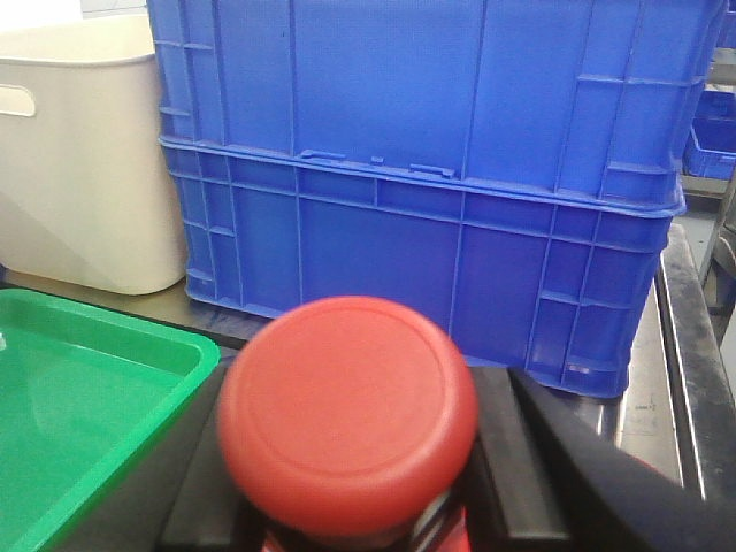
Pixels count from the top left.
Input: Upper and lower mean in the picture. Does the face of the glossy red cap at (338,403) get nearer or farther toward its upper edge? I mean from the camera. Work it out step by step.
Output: Normal (right, down, forward): (0.01, -0.71, -0.70)
Result: Farther.
